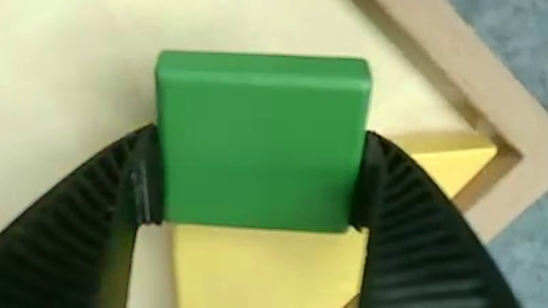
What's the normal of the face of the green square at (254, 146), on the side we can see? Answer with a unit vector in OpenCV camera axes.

[-0.03, 0.63, -0.77]

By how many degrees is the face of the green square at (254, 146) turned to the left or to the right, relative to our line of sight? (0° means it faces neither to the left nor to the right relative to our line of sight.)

4° to the left

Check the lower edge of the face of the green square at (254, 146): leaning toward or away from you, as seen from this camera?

Away from me

